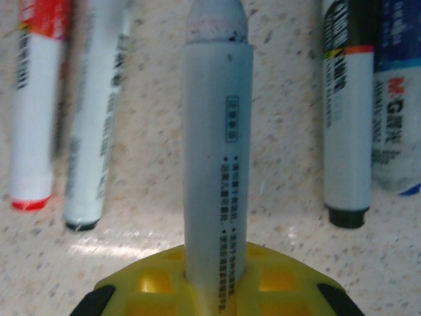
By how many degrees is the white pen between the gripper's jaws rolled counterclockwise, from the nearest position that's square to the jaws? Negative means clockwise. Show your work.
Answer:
Ends: upper (215, 0); lower (216, 313)
Axis, lower to upper (right, down, forward): (-0.01, -0.98, -0.22)
Fingers: (0.01, -0.43, 0.90)
Result: 0
